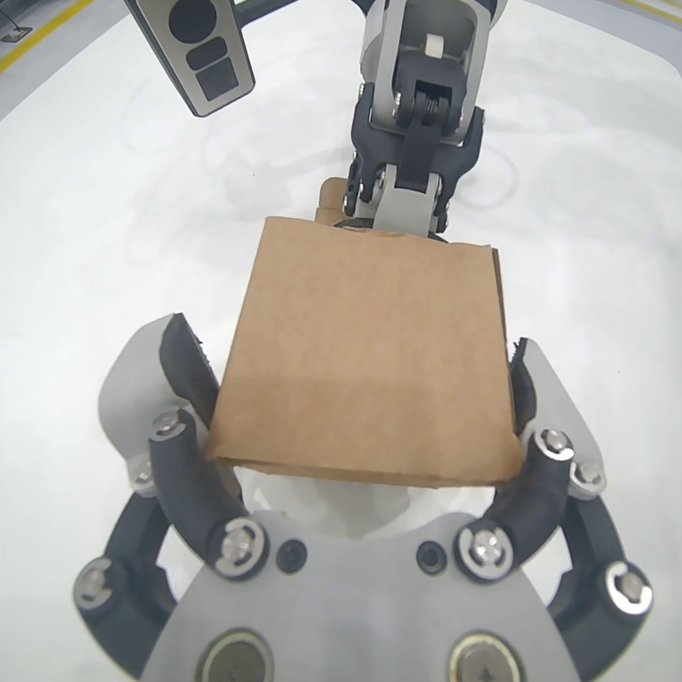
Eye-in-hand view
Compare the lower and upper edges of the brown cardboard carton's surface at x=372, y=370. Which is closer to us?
the lower edge

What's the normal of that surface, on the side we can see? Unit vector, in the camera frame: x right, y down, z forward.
[0.05, -0.40, -0.92]

